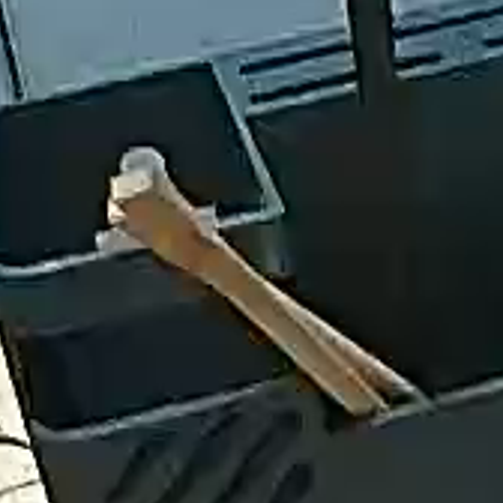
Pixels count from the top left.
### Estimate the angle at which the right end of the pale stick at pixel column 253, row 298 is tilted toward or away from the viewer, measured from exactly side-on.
49 deg away.

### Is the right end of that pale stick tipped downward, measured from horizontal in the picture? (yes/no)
Yes.

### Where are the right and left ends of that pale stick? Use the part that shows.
column 402, row 421 and column 106, row 173

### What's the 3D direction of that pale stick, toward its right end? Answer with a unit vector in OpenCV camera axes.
[0.51, 0.45, 0.73]

